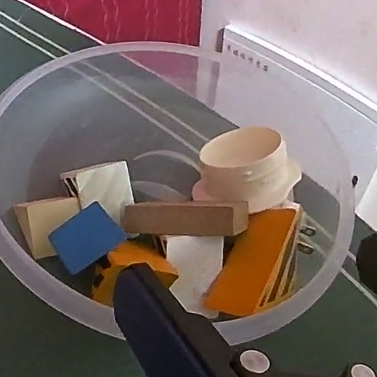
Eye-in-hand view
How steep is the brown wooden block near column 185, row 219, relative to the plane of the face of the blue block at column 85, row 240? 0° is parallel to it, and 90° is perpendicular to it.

9 degrees

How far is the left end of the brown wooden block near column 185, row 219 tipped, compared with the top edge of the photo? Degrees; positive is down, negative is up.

0

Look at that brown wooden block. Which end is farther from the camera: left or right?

the left end

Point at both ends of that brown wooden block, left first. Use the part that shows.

column 122, row 218 and column 248, row 218

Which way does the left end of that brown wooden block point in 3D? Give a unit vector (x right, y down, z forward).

[-0.97, 0.01, 0.24]

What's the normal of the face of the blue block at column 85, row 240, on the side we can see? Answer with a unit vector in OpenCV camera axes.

[-0.04, -0.61, -0.79]

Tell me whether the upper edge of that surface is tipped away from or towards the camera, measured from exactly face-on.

away

